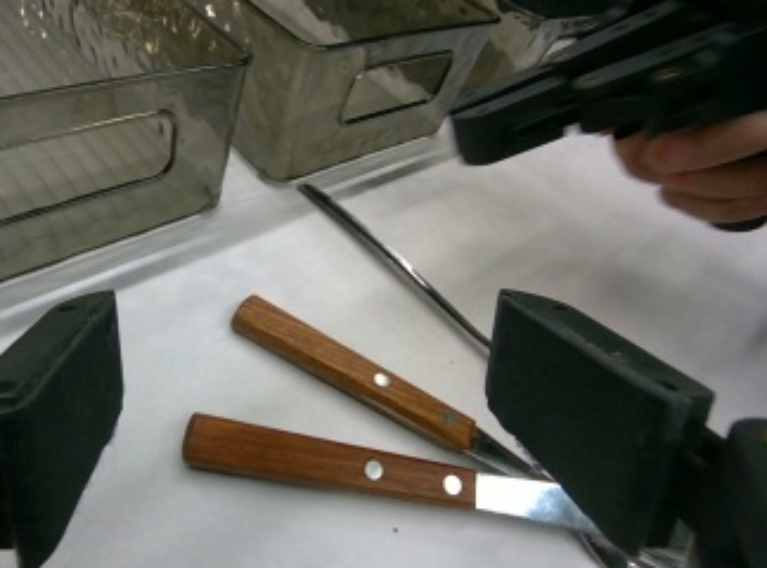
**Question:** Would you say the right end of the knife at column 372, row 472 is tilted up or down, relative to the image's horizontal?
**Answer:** Down

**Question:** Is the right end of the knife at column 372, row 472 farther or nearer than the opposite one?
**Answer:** Farther

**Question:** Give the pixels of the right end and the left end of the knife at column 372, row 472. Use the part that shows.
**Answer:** column 597, row 511 and column 184, row 439

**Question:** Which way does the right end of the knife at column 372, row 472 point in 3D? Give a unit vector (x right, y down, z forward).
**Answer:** (0.93, 0.20, 0.30)

